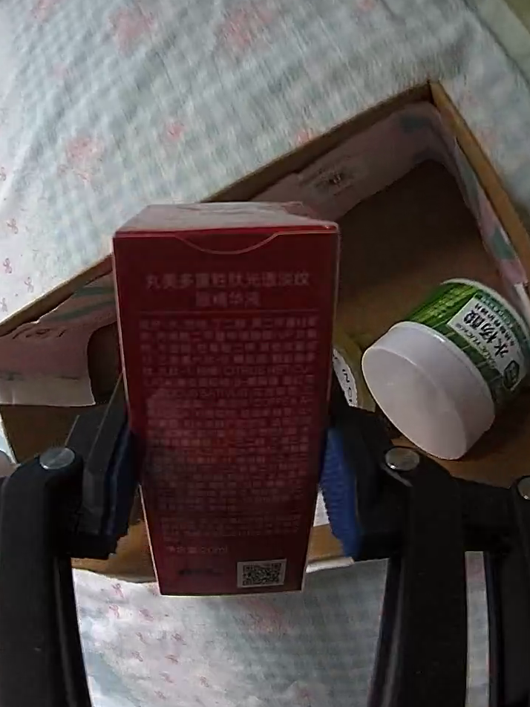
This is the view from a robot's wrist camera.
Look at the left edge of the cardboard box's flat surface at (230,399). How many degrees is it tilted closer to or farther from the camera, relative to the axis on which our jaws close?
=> Closer by 1 deg
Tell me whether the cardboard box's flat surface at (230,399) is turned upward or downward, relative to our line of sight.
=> Down
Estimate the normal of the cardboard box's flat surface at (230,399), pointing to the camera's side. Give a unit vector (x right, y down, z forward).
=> (0.10, 0.37, -0.92)
